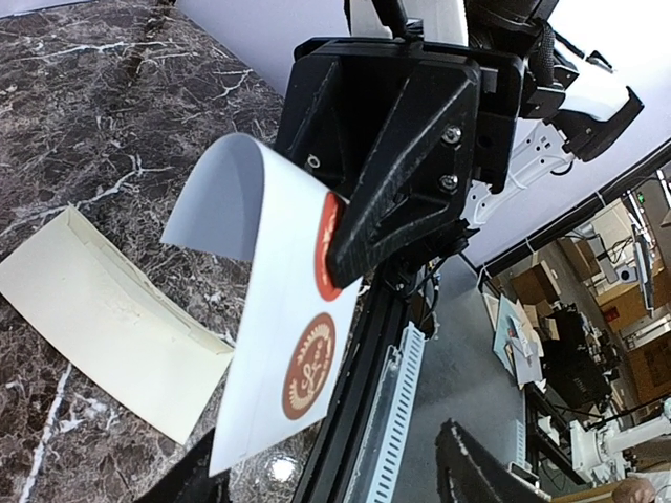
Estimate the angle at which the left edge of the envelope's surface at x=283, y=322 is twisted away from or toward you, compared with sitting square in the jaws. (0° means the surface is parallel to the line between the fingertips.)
Toward by 62°
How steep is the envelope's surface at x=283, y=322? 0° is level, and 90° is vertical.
40°
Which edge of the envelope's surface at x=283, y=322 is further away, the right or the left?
Right
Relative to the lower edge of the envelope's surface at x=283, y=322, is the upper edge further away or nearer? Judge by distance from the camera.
Nearer
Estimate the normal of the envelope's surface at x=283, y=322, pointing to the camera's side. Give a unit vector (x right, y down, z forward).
(0.89, 0.13, -0.45)
